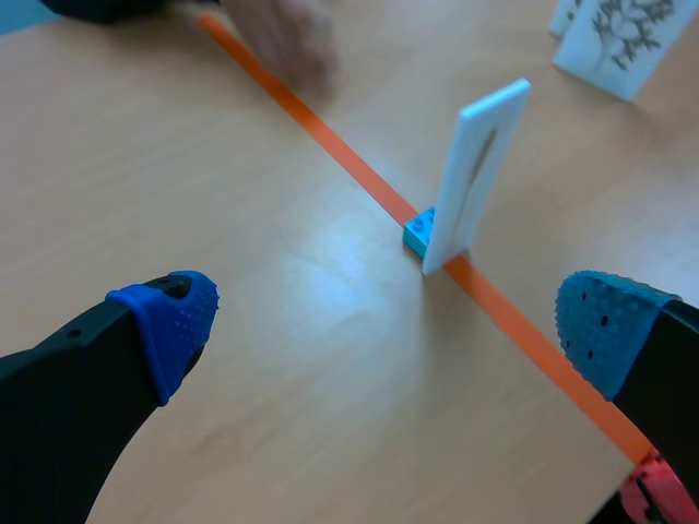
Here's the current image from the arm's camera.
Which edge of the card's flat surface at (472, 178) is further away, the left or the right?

Right

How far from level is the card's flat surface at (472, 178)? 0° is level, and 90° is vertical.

86 deg

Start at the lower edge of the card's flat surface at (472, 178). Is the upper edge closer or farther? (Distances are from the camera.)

Closer

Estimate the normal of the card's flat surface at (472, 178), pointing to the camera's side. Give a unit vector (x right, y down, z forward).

[0.58, 0.67, -0.46]

